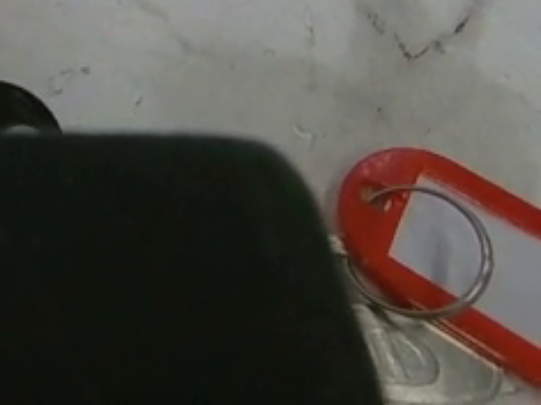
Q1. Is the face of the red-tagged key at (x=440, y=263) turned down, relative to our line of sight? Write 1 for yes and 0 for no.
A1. 0

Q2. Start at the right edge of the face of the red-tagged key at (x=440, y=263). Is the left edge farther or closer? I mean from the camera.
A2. closer

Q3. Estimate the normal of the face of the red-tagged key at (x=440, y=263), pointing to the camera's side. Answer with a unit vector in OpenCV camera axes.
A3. x=0.34, y=-0.36, z=-0.87

